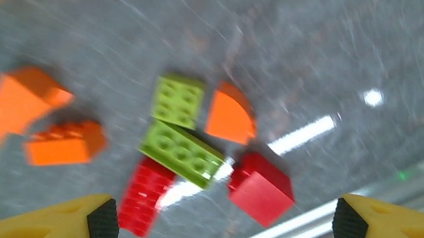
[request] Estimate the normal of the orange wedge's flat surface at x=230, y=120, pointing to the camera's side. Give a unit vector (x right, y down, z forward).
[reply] (-0.12, 0.31, -0.94)
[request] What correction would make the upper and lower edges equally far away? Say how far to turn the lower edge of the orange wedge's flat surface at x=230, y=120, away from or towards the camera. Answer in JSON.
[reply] {"turn": "towards", "degrees": 18}
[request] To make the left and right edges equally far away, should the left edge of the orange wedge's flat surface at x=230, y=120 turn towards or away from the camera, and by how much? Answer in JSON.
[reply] {"turn": "towards", "degrees": 4}
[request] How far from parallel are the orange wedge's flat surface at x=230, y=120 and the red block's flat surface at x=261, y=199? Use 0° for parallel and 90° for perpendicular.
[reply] 2°
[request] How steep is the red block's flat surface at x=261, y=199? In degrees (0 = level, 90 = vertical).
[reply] 0°
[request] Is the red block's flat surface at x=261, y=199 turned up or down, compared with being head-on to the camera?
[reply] down
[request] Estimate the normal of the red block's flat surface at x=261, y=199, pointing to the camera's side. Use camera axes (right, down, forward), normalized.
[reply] (-0.13, 0.34, -0.93)
